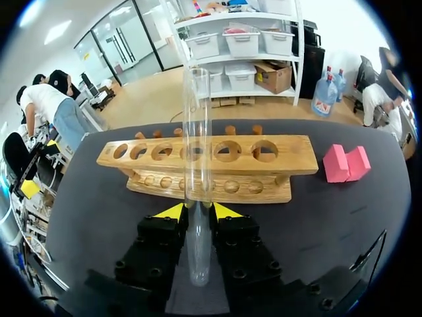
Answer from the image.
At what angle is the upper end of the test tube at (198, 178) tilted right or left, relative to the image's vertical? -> left by 1°
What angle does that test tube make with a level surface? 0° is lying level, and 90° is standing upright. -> 25°
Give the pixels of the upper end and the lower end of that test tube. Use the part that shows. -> (197, 68) and (200, 286)
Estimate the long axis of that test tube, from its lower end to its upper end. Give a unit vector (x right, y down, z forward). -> [-0.02, -0.99, 0.15]
